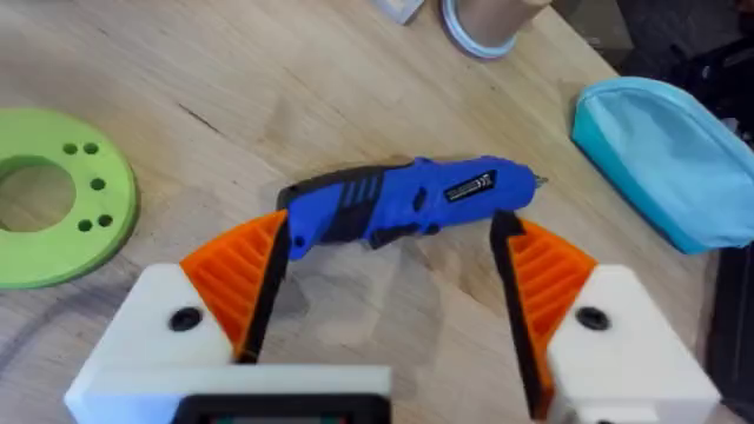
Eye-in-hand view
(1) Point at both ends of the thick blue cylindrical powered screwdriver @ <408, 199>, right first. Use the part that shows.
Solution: <541, 178> and <280, 220>
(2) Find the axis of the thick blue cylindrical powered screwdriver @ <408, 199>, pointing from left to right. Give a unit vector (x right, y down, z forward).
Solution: x=0.90, y=-0.15, z=0.40
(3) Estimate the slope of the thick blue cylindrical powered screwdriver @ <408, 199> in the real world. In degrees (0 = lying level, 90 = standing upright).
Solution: 4 degrees
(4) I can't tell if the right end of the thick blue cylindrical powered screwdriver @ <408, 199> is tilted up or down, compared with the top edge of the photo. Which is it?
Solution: up
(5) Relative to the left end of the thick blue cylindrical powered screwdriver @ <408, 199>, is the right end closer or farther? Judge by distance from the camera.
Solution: farther
